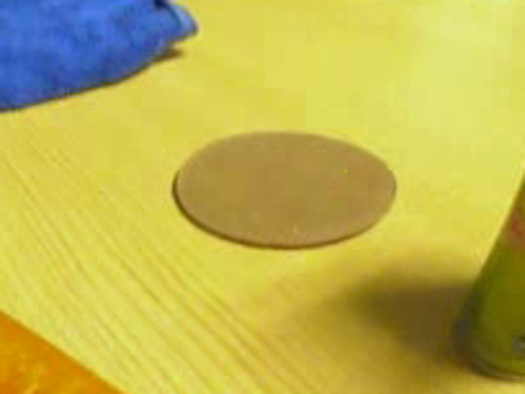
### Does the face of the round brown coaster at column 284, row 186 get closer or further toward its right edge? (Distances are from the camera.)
further

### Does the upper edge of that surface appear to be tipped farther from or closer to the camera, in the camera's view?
farther from the camera

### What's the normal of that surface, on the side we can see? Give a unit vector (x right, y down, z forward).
(0.11, -0.83, -0.55)

